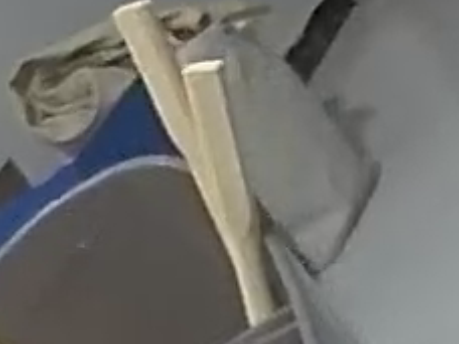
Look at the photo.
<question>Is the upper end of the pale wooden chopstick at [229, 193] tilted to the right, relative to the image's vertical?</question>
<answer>No</answer>
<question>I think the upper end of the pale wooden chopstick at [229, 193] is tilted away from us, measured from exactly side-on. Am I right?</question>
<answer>No</answer>
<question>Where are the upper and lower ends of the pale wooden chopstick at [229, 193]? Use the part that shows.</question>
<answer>[195, 63] and [263, 324]</answer>
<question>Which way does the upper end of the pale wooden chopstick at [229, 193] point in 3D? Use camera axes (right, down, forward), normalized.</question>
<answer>[-0.24, -0.90, -0.37]</answer>
